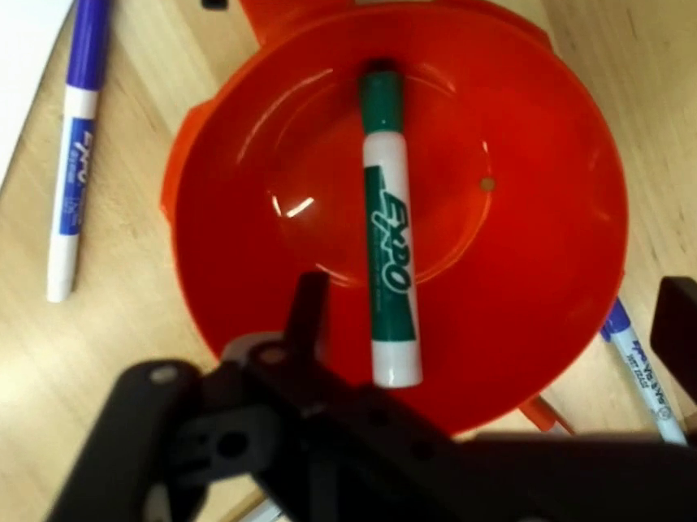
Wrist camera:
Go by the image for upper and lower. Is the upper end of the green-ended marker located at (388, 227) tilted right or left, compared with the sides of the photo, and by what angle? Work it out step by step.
Ends: upper (376, 67); lower (399, 387)
Result: 4° left
